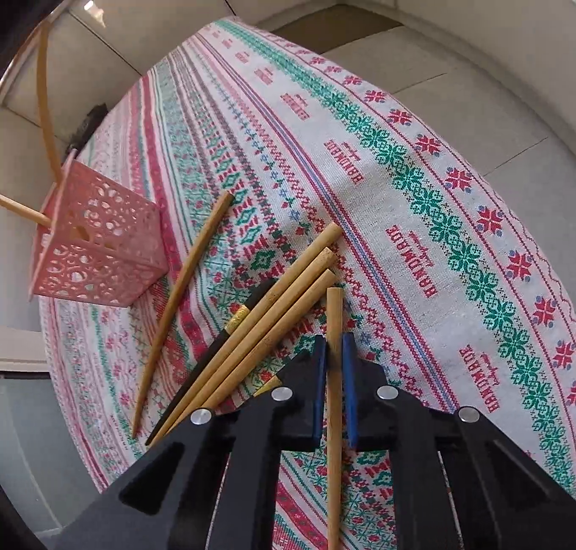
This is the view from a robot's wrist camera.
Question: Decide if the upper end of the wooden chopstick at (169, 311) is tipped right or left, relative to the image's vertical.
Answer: right

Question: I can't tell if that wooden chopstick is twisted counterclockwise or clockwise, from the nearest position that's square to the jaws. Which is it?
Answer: clockwise

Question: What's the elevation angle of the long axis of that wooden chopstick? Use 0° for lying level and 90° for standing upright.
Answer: 0°

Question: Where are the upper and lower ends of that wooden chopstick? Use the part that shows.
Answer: (230, 193) and (133, 436)

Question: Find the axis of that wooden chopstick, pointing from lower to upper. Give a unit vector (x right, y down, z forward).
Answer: (0.50, -0.86, -0.06)

